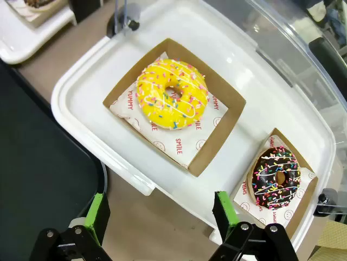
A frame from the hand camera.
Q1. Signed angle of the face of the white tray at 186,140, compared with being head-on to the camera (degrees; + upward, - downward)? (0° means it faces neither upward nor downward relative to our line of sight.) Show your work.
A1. Normal (right, down, forward): [0.25, -0.19, -0.95]
Result: 9

